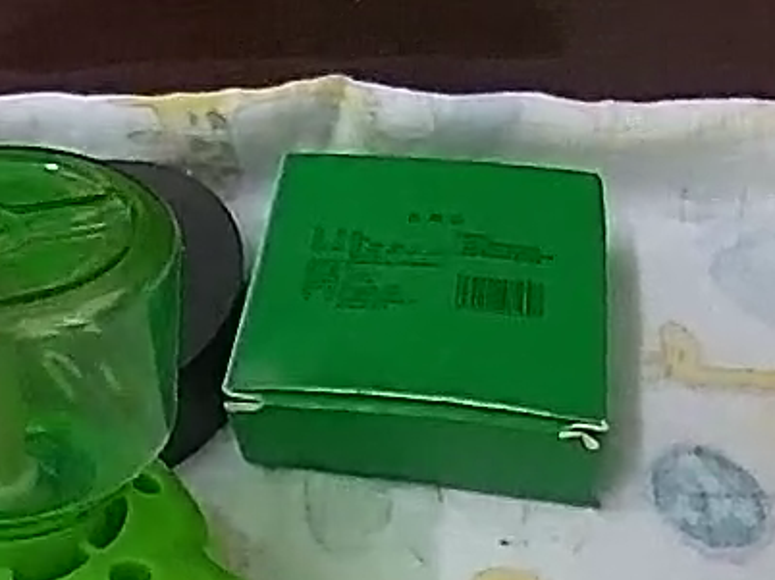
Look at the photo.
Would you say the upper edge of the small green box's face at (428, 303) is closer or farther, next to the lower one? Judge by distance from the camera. Farther
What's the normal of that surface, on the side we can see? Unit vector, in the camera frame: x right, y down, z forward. x=-0.06, y=-0.71, z=-0.71
